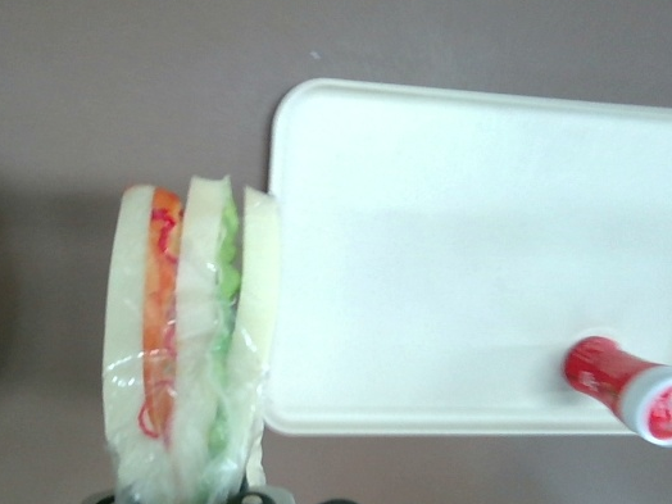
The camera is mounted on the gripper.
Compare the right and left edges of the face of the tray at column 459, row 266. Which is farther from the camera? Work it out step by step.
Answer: Normal (right, down, forward): (0.23, 0.20, -0.95)
Result: The right edge.
